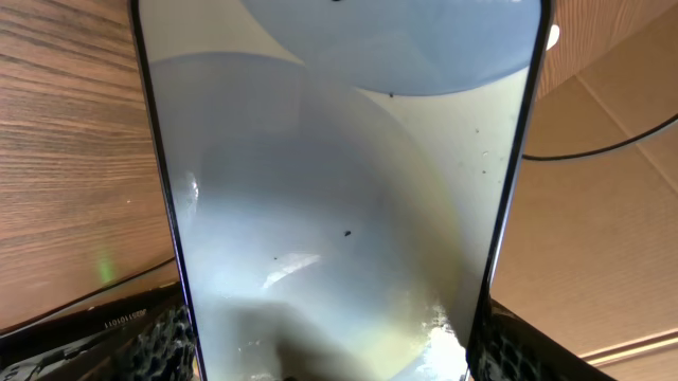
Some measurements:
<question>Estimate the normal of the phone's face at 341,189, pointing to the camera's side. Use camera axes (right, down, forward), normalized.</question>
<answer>(-0.02, 0.37, -0.93)</answer>
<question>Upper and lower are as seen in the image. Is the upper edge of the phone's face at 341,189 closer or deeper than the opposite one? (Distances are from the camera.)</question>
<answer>Closer.</answer>
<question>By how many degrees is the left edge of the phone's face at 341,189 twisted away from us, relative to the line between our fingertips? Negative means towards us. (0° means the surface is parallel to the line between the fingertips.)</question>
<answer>1</answer>
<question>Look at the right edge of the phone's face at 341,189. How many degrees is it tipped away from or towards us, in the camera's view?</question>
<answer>1 degree towards.</answer>
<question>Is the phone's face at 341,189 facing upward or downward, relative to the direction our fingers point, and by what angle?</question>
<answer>4 degrees up.</answer>
